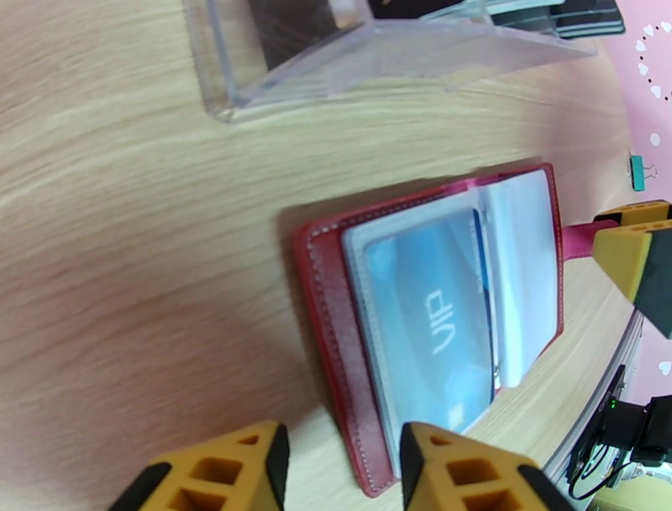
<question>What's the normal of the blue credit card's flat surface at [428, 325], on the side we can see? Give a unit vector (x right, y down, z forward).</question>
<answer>[0.50, 0.05, -0.87]</answer>
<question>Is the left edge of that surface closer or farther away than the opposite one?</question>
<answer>Closer</answer>
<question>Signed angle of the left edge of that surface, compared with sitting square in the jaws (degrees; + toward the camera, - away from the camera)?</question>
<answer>30</answer>
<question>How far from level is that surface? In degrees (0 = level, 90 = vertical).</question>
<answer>1 degree</answer>
